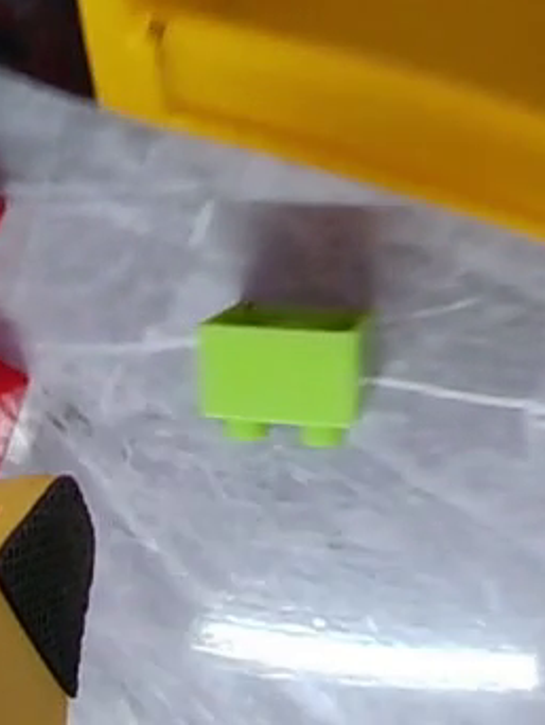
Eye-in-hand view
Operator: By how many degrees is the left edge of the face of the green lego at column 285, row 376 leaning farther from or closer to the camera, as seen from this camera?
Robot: farther from the camera by 13 degrees
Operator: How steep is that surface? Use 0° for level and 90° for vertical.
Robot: 1 degree
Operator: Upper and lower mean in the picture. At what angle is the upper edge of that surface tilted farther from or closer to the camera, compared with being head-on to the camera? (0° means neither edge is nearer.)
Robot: closer to the camera by 14 degrees
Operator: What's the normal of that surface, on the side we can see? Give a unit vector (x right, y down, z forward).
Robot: (-0.23, 0.21, -0.95)
